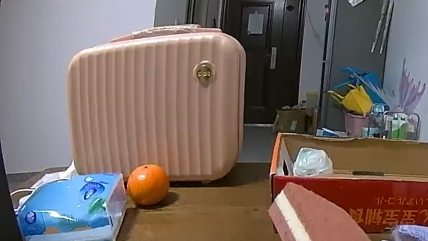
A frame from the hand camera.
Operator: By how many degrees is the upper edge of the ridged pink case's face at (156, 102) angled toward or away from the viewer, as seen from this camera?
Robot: 7 degrees toward.
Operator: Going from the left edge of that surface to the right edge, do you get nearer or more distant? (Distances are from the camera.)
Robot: Nearer.
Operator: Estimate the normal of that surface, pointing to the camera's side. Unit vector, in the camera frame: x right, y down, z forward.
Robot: [-0.19, 0.17, -0.97]
